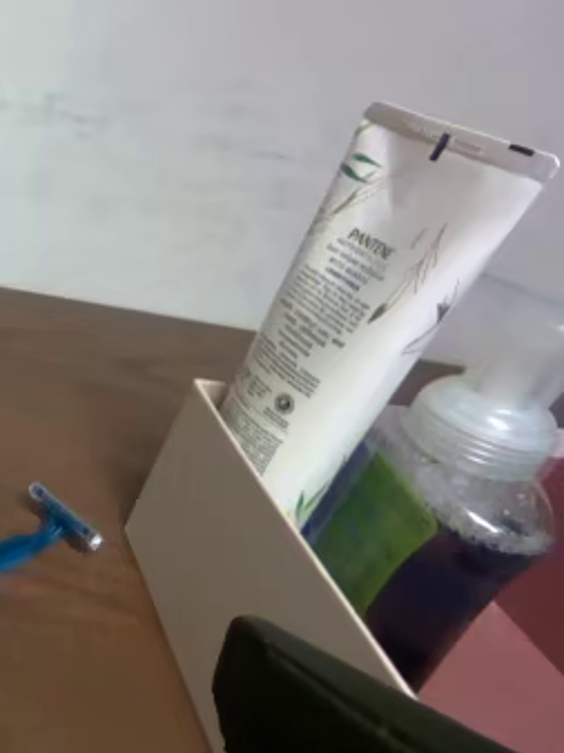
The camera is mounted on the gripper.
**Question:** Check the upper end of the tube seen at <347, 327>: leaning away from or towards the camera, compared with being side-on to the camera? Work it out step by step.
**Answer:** Ends: upper <471, 123>; lower <244, 497>
Axis, lower to upper (right, down, forward): [0.44, -0.87, -0.22]
Result: towards

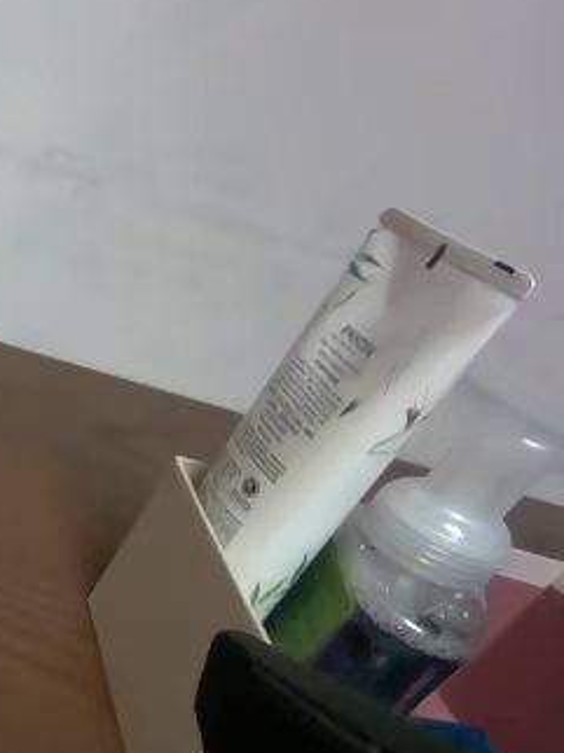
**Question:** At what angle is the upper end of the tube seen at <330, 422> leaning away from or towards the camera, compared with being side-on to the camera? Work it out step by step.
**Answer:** Ends: upper <463, 231>; lower <214, 588>
Axis, lower to upper (right, down, forward): [0.48, -0.87, -0.10]
Result: towards by 7°

